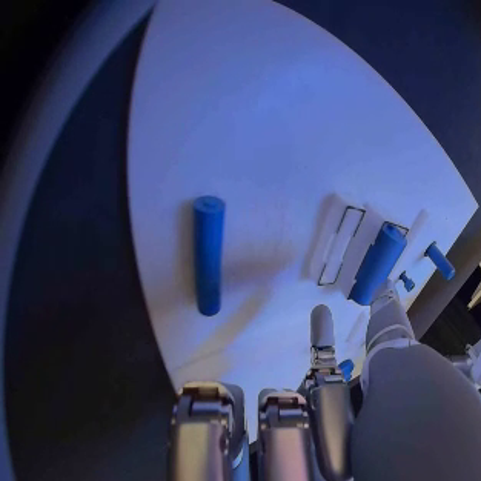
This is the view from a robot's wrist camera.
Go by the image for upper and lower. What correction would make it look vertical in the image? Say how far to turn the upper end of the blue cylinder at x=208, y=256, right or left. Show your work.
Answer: Ends: upper x=210, y=195; lower x=210, y=315
Result: 0°
